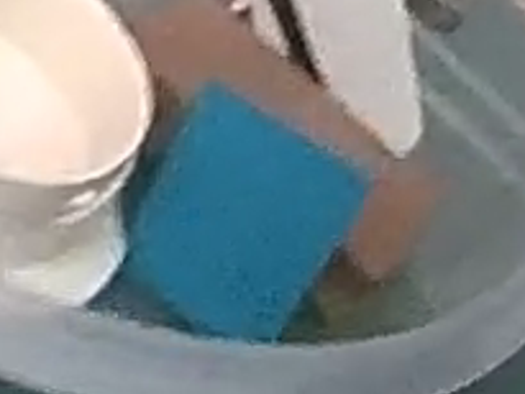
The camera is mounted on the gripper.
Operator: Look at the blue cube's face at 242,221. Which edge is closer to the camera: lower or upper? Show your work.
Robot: Normal (right, down, forward): x=-0.23, y=0.35, z=-0.91
Result: upper
